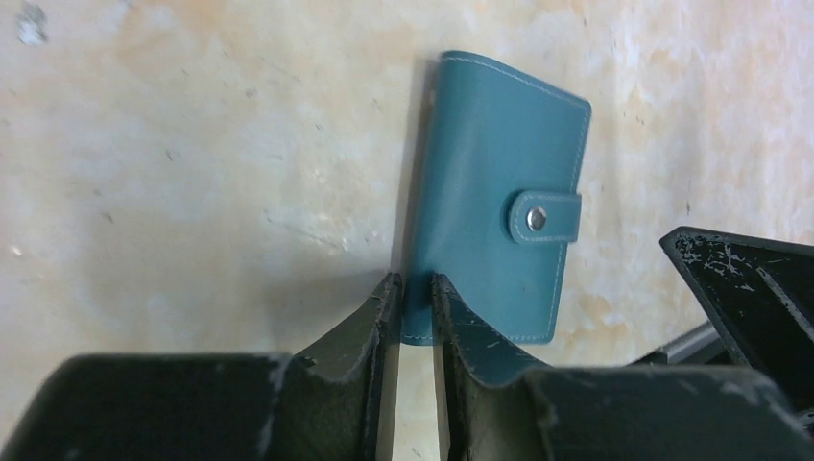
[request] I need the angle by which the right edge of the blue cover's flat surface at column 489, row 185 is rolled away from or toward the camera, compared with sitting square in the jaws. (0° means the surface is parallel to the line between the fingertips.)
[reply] Away from the camera by 27 degrees.
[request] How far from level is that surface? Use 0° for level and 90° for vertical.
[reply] 5 degrees.
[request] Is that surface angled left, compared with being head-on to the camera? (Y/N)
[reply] N
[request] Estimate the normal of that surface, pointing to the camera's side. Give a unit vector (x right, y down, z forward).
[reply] [0.45, 0.11, -0.89]
